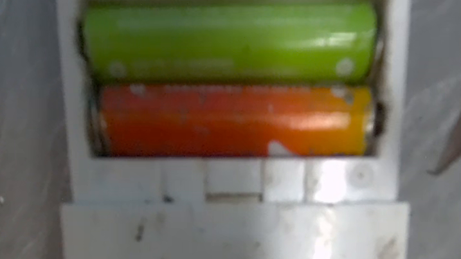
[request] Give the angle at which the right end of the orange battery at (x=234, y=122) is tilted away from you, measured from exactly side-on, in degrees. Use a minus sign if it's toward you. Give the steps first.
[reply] Ends: right (x=374, y=125); left (x=91, y=119)
Axis, left to right (right, down, forward): x=1.00, y=0.01, z=-0.04
Result: -2
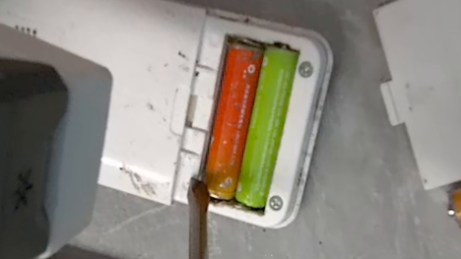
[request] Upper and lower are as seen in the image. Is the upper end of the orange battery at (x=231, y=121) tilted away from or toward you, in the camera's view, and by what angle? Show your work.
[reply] Ends: upper (x=246, y=42); lower (x=218, y=198)
Axis, lower to upper (right, down, forward): x=0.19, y=-0.98, z=-0.09
Result: 5 deg toward.
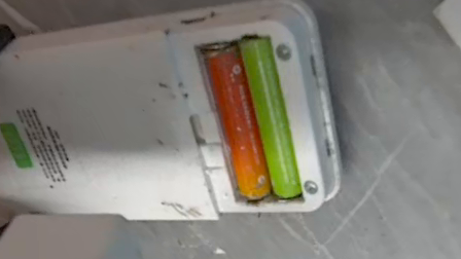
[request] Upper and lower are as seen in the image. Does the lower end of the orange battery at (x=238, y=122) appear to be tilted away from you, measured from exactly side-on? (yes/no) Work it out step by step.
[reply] Ends: lower (x=255, y=200); upper (x=220, y=40)
Axis, upper to lower (right, down, forward): x=0.23, y=0.94, z=0.27
Result: Yes.
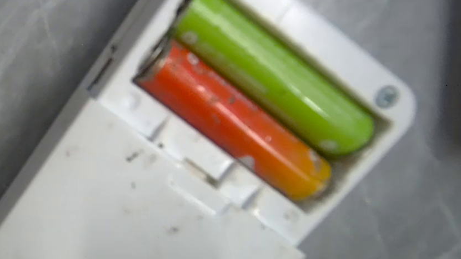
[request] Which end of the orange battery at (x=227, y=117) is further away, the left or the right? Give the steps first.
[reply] Ends: left (x=150, y=56); right (x=320, y=191)
Axis, right to left (right, down, forward): x=-0.66, y=-0.56, z=-0.50
Result: Right.
